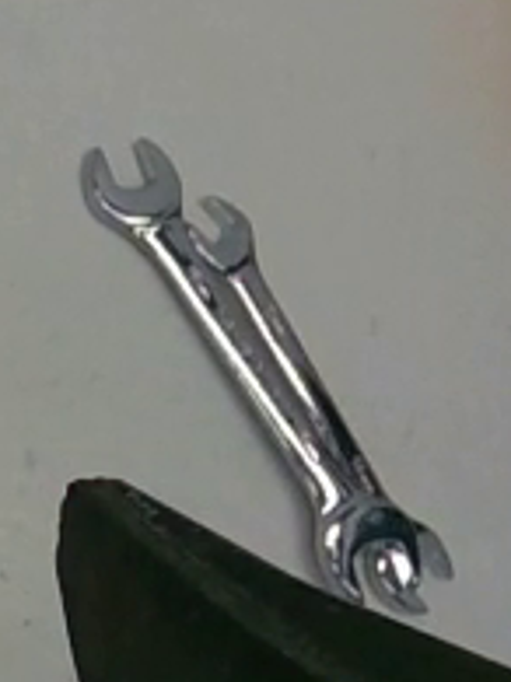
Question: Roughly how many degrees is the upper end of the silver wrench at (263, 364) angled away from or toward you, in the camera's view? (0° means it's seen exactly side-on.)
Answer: 5 deg toward

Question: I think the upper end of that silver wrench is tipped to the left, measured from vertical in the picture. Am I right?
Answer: yes

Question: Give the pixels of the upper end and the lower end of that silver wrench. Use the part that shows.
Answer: (115, 134) and (422, 611)

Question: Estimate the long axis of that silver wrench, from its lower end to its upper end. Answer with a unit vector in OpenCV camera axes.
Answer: [-0.52, -0.85, -0.06]

